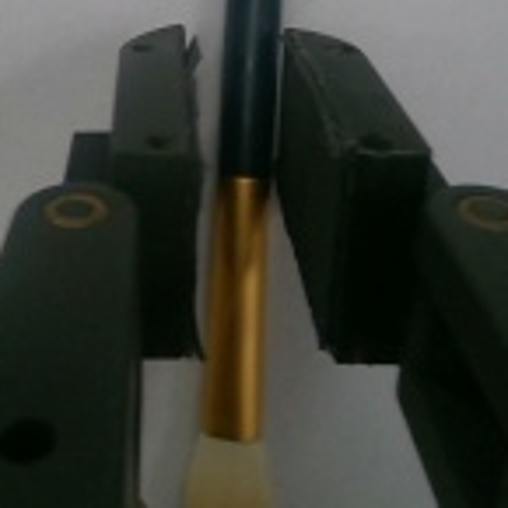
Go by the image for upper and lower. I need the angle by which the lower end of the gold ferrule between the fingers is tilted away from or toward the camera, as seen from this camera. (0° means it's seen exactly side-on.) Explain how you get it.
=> Ends: lower (233, 438); upper (241, 179)
Axis, upper to lower (right, down, forward): x=-0.04, y=1.00, z=0.03
Result: away by 5 degrees
